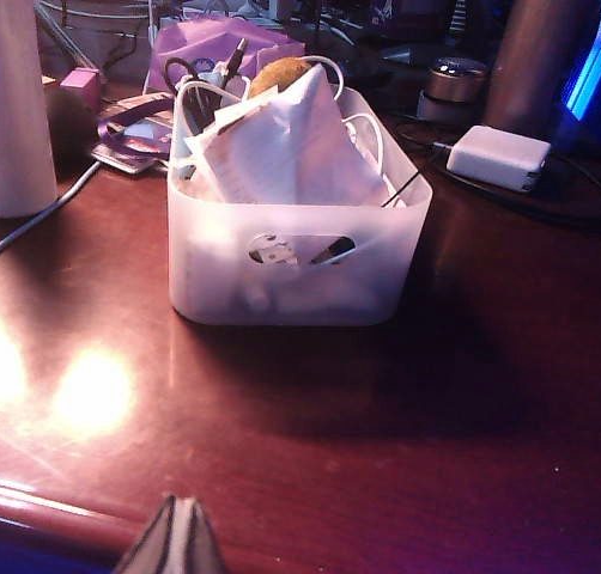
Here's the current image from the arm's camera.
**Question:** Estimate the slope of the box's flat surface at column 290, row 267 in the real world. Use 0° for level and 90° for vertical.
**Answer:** 89 degrees

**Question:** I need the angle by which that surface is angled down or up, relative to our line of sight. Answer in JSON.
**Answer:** {"direction": "down", "degrees": 35}

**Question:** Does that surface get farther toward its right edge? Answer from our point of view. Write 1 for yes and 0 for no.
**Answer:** 1

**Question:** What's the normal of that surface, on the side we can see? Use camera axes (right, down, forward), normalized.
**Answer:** (0.16, 0.59, -0.79)

